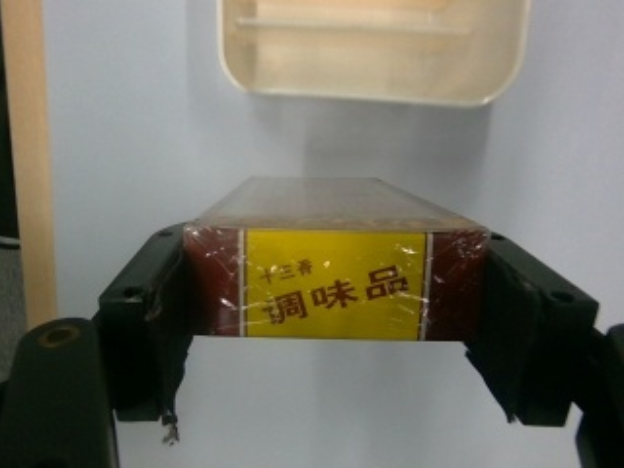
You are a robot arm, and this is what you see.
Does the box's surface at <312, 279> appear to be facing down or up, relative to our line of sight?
Down
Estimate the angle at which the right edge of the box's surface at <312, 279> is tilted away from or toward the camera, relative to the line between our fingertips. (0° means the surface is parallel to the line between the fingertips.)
Toward the camera by 2°
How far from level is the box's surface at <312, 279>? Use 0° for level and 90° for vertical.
4°
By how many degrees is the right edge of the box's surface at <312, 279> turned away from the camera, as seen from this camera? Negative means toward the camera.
2
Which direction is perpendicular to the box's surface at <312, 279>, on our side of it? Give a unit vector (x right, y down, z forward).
[0.03, 0.20, -0.98]
